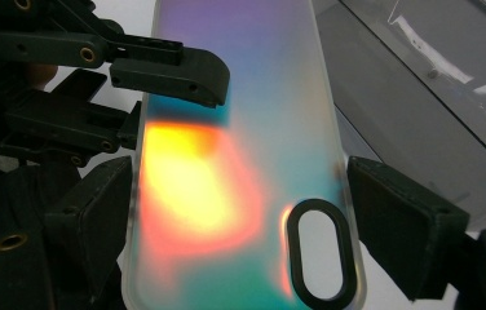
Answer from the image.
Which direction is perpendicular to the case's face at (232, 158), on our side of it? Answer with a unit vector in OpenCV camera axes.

x=0.05, y=-0.40, z=-0.91

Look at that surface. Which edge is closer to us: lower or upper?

lower

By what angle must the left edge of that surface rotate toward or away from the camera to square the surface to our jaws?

turn it toward the camera by 3 degrees

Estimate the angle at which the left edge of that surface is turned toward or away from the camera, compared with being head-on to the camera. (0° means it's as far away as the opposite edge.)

toward by 1 degree

